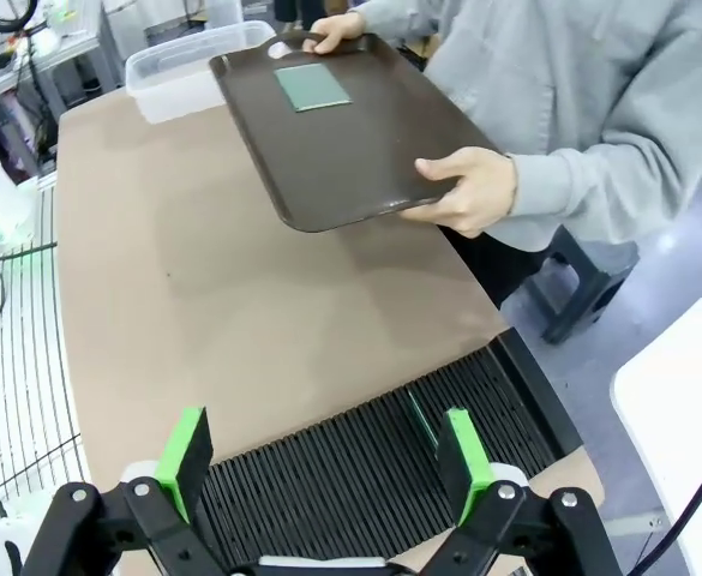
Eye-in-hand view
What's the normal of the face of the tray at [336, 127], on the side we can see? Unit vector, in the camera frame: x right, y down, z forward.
x=0.07, y=-0.52, z=-0.85

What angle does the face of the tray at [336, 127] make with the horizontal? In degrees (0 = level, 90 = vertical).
2°

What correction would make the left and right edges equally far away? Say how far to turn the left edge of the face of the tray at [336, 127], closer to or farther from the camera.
Turn it farther from the camera by 3°

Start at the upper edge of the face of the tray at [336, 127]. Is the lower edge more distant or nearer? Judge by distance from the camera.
Nearer

